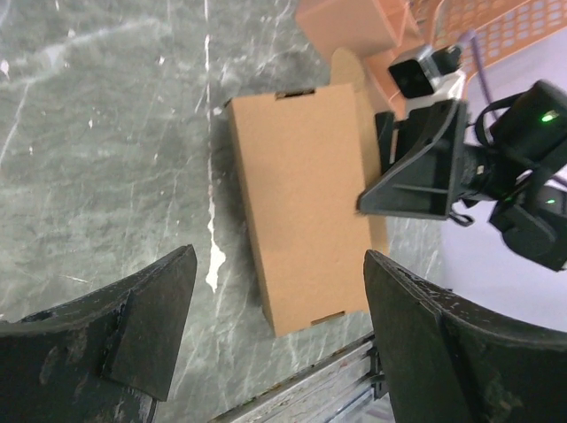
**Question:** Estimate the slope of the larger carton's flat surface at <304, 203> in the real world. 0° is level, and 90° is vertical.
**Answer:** 35°

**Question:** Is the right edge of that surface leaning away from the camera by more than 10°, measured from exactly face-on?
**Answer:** yes

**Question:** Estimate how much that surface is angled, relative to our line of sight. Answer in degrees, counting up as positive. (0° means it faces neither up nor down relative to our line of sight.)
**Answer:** -8

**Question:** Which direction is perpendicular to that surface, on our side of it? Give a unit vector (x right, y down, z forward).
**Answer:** [0.27, 0.15, -0.95]

